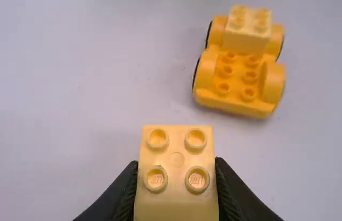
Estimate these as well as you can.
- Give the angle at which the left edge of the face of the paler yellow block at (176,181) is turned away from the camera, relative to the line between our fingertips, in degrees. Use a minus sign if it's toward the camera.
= 0
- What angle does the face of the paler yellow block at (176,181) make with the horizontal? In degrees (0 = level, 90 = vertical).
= 6 degrees
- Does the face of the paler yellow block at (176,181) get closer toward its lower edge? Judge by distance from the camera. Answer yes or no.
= yes
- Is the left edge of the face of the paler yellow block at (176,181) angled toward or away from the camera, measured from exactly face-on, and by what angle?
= 0 degrees
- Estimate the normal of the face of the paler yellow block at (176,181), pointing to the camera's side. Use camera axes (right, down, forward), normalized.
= (-0.02, -0.45, -0.89)
